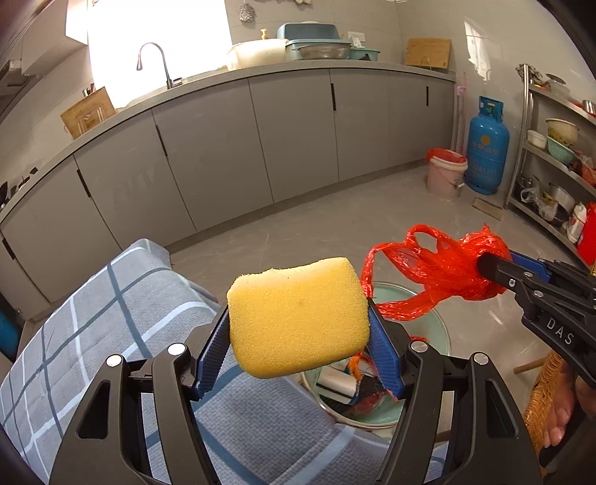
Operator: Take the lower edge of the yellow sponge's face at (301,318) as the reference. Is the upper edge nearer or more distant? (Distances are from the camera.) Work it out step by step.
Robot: Normal (right, down, forward): (0.02, -0.58, -0.82)
Result: more distant
